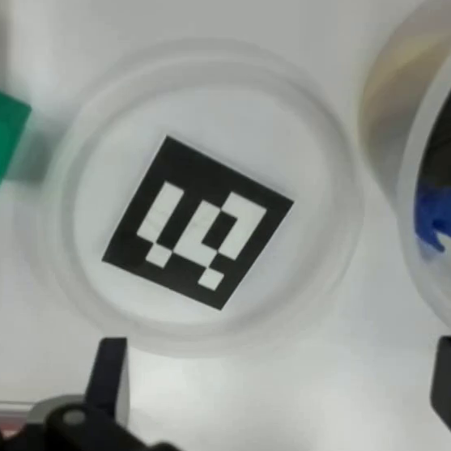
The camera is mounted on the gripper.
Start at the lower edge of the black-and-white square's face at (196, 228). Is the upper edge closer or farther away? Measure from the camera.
closer

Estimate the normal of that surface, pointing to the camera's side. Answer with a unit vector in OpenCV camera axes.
[0.12, 0.40, -0.91]

